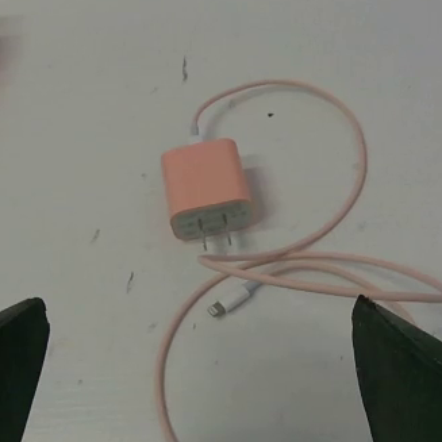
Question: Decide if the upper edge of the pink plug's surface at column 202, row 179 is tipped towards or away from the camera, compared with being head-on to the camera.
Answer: Away from the camera.

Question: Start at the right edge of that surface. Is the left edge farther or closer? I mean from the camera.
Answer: Farther.

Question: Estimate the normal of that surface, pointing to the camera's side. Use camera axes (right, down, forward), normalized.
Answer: [-0.14, -0.53, -0.84]

